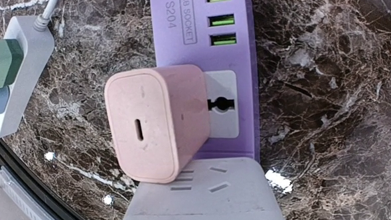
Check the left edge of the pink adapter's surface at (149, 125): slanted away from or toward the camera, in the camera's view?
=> away
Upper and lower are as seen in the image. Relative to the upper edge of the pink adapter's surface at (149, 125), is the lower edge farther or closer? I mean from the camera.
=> farther
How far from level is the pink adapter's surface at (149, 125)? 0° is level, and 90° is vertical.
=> 1°
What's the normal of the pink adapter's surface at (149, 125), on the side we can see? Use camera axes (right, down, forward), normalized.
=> [-0.31, 0.20, -0.93]
